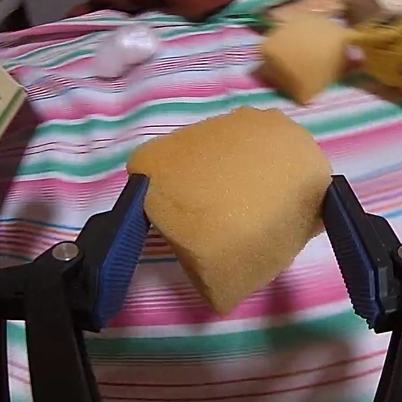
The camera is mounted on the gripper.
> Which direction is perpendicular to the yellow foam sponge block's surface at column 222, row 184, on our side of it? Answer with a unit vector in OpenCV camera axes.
[-0.13, -0.58, -0.80]
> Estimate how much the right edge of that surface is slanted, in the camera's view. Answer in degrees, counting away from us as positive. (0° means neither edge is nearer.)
-7
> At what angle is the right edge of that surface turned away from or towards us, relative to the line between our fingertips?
Towards by 4°.
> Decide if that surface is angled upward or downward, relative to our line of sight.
Up.
